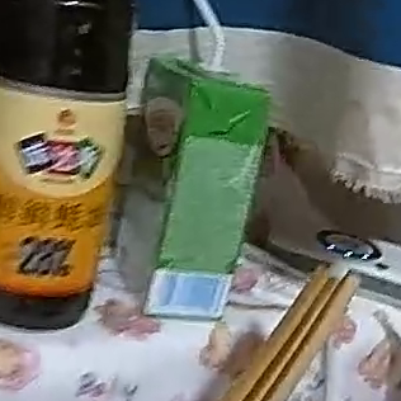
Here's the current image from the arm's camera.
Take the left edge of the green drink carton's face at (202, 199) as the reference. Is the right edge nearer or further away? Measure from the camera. further away
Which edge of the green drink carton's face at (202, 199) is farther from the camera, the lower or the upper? lower
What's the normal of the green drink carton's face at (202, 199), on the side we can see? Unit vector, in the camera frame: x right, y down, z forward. (0.35, 0.32, -0.88)
